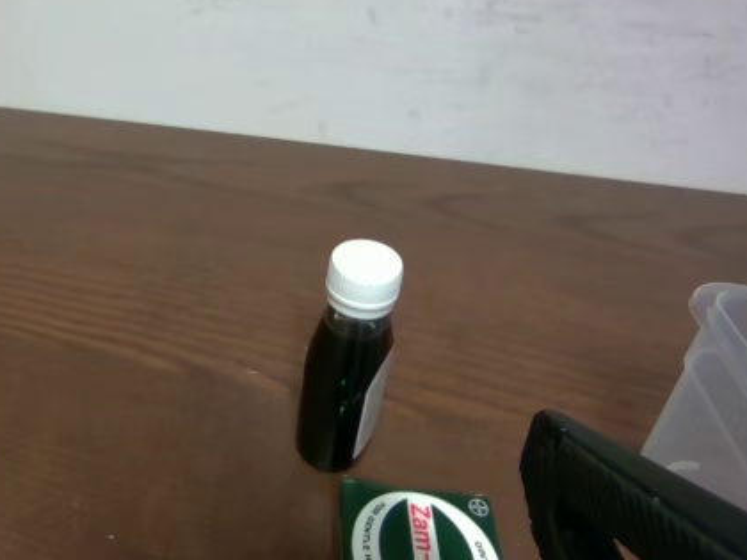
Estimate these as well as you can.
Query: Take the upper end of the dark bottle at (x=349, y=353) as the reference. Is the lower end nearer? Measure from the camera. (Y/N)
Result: N
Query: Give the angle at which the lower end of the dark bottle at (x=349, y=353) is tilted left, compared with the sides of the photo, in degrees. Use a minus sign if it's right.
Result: 13
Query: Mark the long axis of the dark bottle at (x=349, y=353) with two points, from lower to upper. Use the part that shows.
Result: (x=321, y=470) and (x=375, y=241)
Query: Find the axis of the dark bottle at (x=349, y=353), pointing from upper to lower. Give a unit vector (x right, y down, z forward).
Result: x=-0.21, y=0.86, z=0.47
